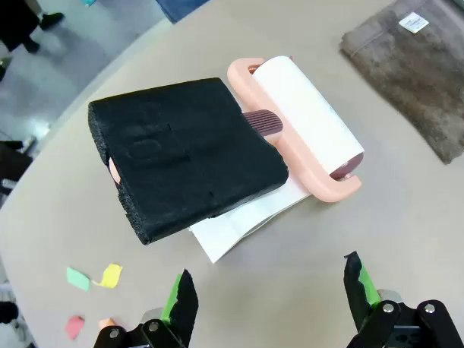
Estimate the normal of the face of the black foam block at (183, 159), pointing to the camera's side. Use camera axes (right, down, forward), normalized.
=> (0.36, -0.48, -0.80)
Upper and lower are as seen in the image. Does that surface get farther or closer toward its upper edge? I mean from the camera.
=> Farther
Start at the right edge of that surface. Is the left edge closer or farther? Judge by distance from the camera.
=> Closer
